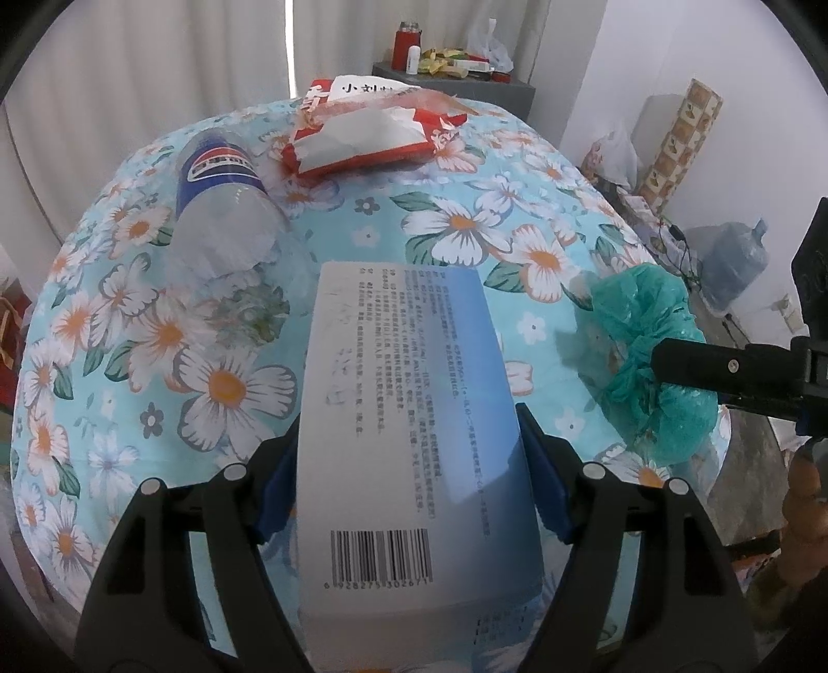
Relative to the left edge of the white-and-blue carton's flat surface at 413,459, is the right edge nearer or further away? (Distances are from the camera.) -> Further away.
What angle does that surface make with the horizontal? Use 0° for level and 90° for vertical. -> 5°.
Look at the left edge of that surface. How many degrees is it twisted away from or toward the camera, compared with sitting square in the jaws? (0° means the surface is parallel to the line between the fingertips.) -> 9° toward.
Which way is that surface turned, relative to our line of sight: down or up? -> Up.
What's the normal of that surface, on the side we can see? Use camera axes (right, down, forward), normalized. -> x=0.17, y=-0.58, z=-0.80
